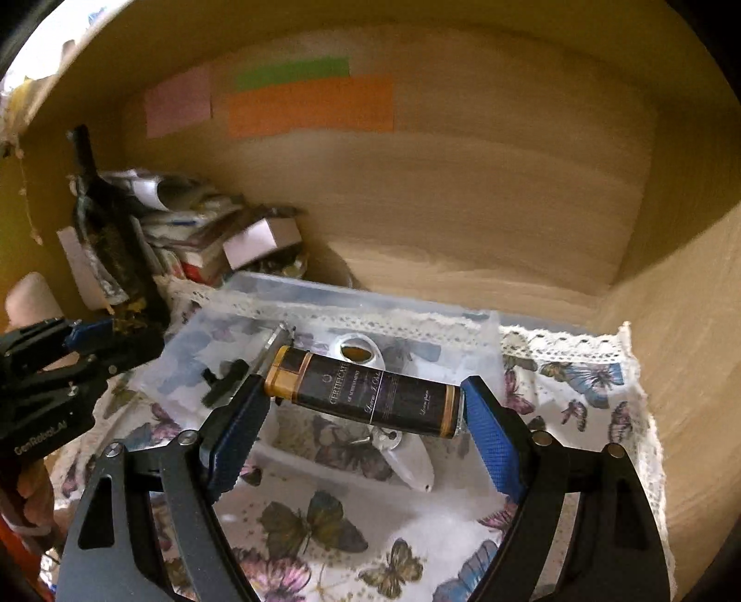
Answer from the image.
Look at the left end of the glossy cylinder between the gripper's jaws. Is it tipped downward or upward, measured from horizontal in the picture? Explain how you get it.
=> Ends: left 267,366; right 464,416
Result: upward
